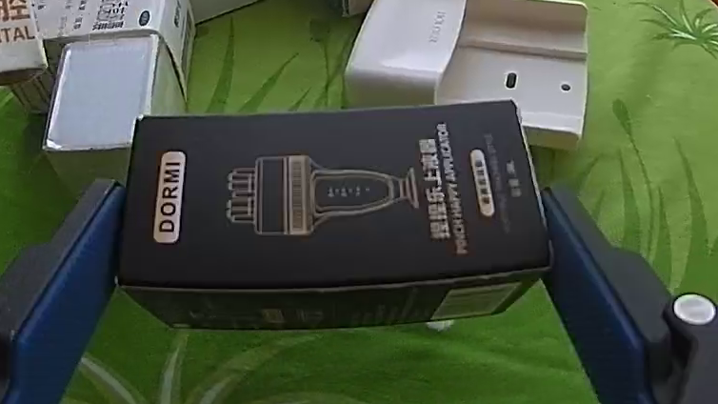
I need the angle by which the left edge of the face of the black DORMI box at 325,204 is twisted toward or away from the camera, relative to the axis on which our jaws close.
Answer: 1 degree away
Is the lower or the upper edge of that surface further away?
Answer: Upper
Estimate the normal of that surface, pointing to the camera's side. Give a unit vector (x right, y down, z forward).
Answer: [0.02, -0.42, -0.91]
